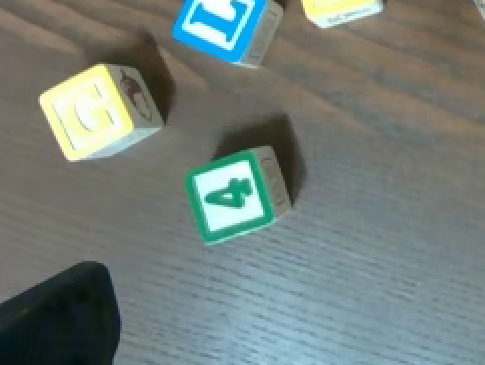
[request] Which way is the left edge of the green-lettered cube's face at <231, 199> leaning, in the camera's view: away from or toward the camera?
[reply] Away.
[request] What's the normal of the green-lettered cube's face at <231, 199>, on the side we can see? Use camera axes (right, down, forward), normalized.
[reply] x=-0.28, y=0.08, z=-0.96
